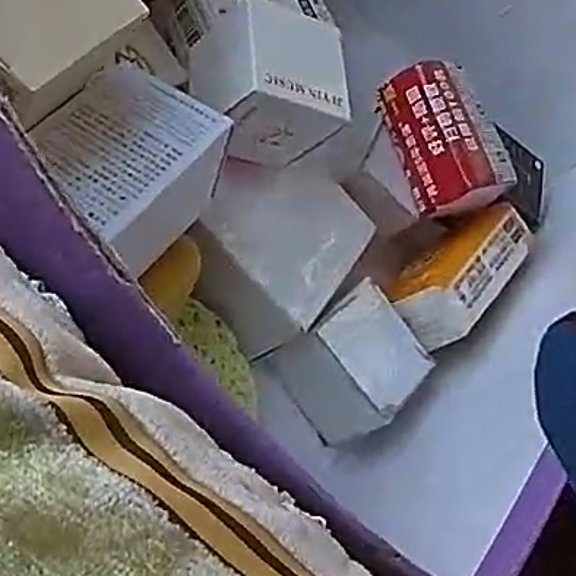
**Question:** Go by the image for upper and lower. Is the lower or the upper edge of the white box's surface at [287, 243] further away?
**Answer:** Upper.

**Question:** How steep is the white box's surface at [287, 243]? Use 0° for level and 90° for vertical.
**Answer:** 2 deg.

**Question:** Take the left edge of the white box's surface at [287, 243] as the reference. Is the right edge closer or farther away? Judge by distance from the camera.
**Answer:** Farther away.

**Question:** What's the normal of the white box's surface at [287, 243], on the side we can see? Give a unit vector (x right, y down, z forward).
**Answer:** [0.62, -0.32, -0.71]

